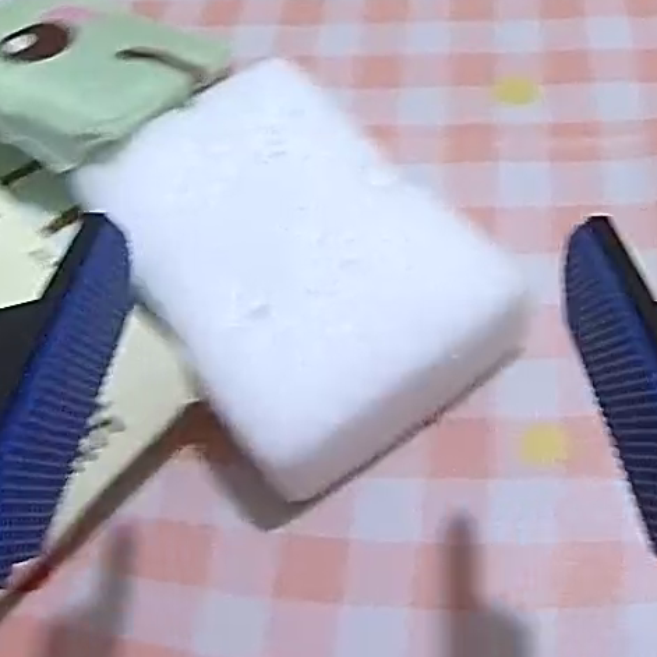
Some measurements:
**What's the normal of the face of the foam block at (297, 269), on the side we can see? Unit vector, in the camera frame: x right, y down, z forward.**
(-0.15, -0.48, -0.87)

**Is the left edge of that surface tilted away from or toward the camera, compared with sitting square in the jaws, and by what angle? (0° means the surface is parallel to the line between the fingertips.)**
8° away

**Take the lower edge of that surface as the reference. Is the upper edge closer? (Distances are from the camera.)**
no

